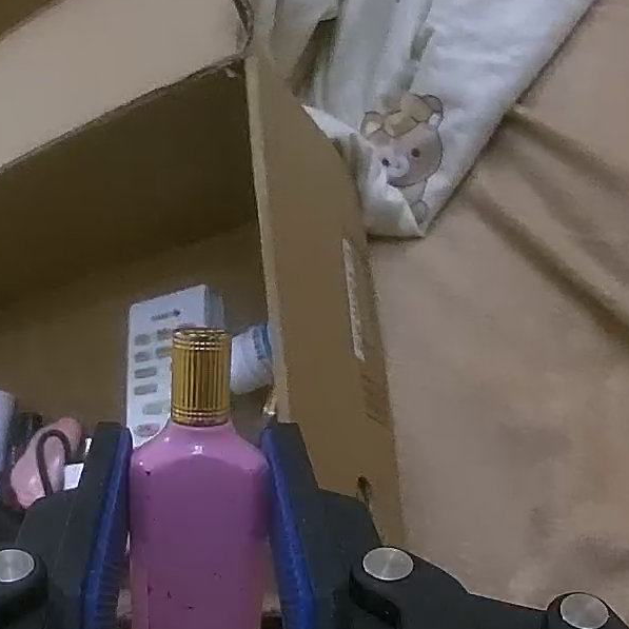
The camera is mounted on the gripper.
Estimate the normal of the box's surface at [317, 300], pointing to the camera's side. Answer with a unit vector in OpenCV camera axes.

(0.90, -0.25, -0.36)

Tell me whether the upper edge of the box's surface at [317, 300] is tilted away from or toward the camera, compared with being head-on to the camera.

Away.

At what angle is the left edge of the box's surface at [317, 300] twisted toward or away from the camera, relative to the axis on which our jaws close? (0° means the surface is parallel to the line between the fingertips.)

55 degrees toward.

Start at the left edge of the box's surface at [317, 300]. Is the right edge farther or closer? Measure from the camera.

Farther.

